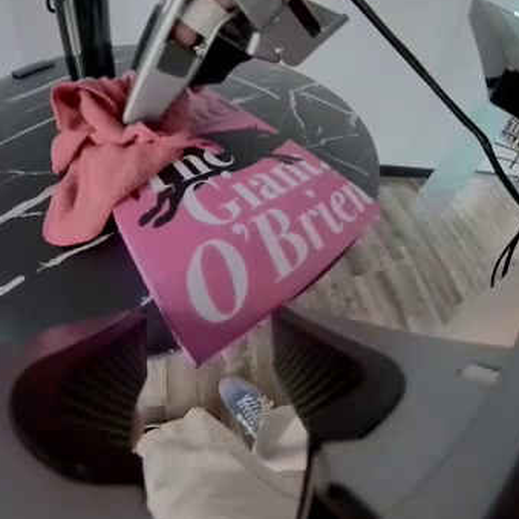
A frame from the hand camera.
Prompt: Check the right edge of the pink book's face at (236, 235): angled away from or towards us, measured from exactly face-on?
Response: away

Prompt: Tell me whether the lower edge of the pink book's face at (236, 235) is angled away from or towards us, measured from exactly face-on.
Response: towards

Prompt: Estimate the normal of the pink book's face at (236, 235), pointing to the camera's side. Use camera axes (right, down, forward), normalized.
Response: x=0.22, y=-0.45, z=-0.87

